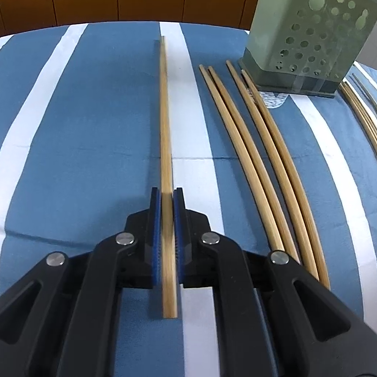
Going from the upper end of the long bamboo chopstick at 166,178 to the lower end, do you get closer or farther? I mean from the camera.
Closer.
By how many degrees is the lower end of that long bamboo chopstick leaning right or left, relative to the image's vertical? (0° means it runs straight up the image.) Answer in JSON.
{"direction": "right", "degrees": 2}
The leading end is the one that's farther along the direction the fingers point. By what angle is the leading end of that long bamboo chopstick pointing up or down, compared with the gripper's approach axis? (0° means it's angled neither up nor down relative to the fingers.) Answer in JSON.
{"direction": "up", "degrees": 36}
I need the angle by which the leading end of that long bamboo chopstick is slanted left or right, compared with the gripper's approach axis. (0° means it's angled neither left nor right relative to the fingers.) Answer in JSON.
{"direction": "left", "degrees": 2}
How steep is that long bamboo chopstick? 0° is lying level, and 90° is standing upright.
0 degrees.
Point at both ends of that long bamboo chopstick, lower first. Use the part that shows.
170,318 and 162,36
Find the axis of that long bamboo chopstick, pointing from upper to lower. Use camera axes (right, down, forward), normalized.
x=0.08, y=0.90, z=-0.44
